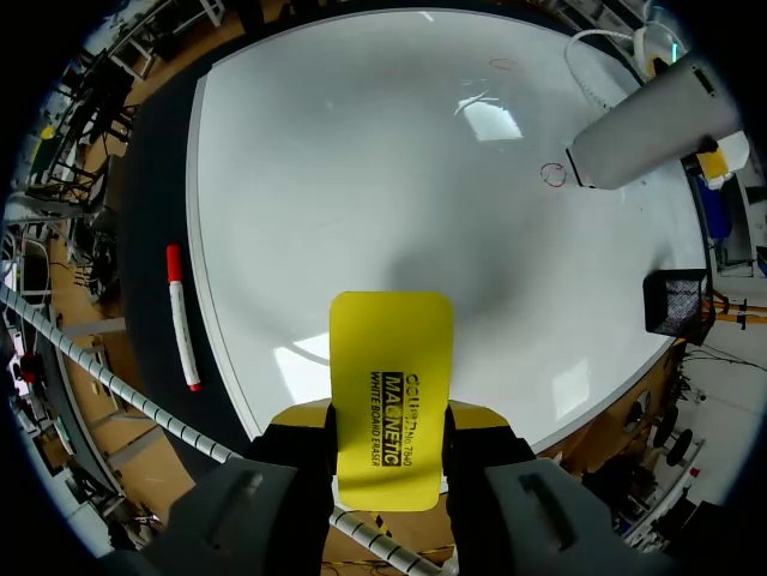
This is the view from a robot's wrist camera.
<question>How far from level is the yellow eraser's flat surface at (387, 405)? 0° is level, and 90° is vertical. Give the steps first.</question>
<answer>Normal (right, down, forward): [-0.03, -0.10, -0.99]
Up: [0.00, 0.00, -1.00]
Result: 6°.</answer>
